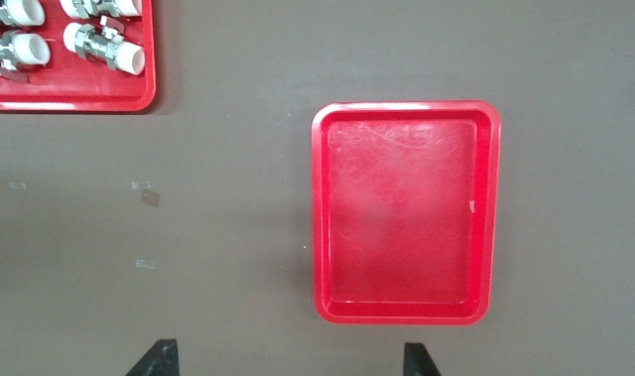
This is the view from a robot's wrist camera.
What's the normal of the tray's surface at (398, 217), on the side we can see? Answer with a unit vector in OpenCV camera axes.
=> x=-0.08, y=0.12, z=-0.99
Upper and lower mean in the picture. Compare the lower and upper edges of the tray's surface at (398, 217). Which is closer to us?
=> Upper.
